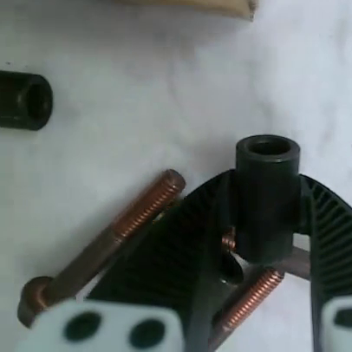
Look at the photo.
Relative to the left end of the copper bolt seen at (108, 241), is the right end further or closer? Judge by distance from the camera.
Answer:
closer
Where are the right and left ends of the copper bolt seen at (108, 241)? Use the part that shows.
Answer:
(180, 174) and (22, 323)
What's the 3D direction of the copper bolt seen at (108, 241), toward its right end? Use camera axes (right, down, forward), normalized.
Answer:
[0.68, -0.66, -0.33]
